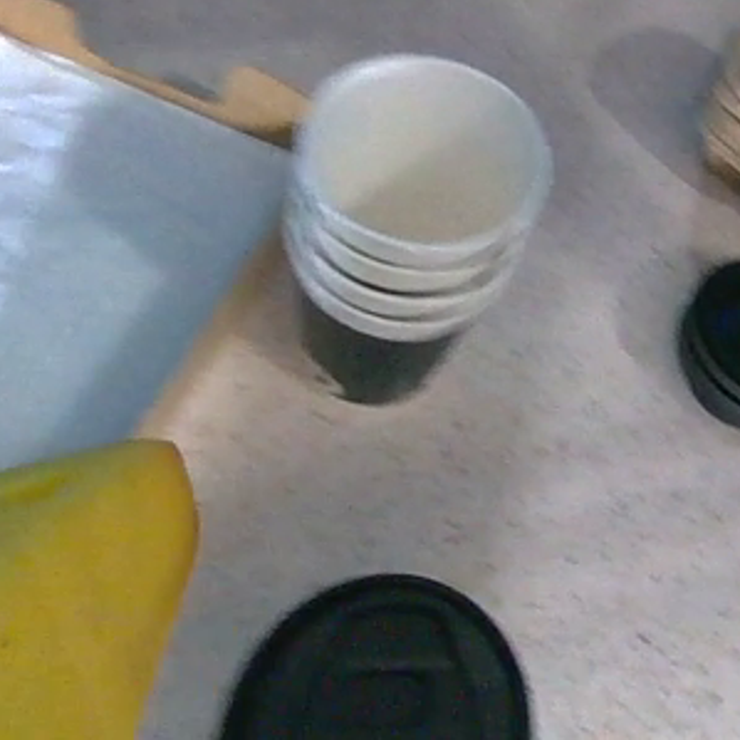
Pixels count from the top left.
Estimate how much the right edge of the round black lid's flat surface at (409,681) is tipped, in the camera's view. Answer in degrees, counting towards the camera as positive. -5
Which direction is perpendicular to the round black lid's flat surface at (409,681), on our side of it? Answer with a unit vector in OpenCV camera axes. [0.05, -0.32, -0.95]
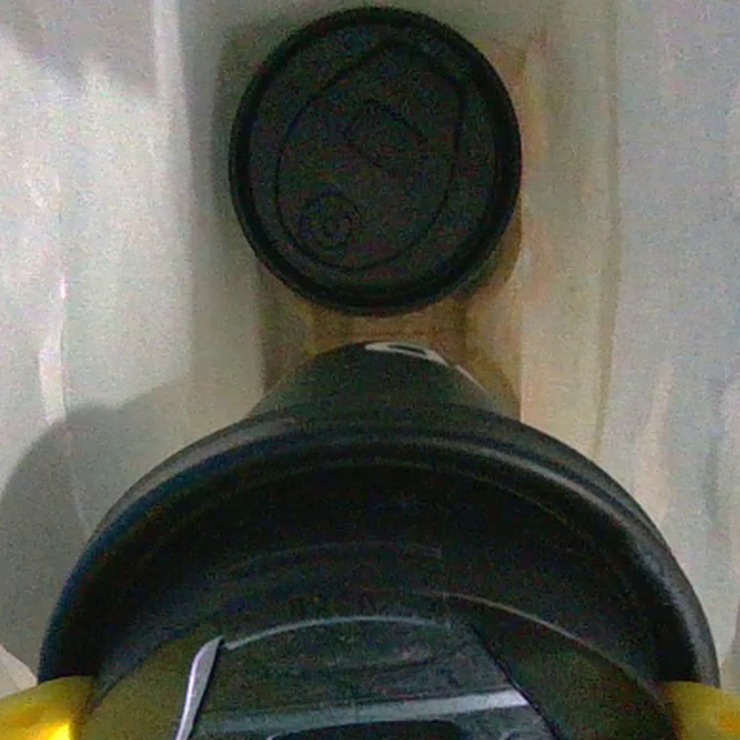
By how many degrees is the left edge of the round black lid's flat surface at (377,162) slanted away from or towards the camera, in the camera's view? away from the camera by 2°
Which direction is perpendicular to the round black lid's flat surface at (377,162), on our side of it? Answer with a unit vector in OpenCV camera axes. [-0.05, 0.14, -0.99]
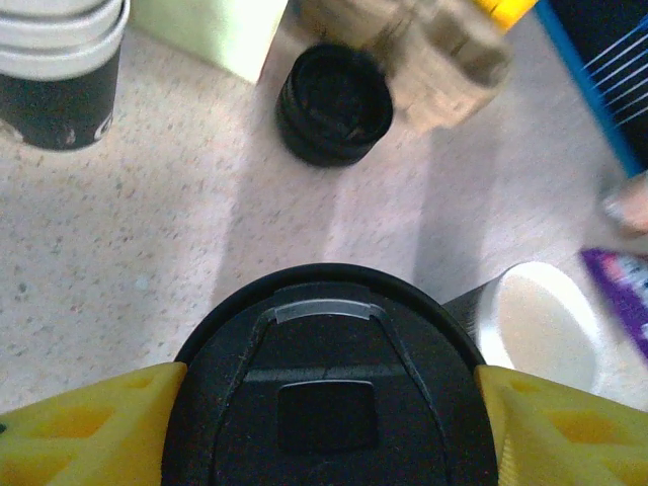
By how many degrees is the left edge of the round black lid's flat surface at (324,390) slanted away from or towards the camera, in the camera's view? towards the camera by 2°
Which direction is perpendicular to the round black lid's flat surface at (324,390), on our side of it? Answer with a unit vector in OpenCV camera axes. [0.03, -0.47, -0.88]
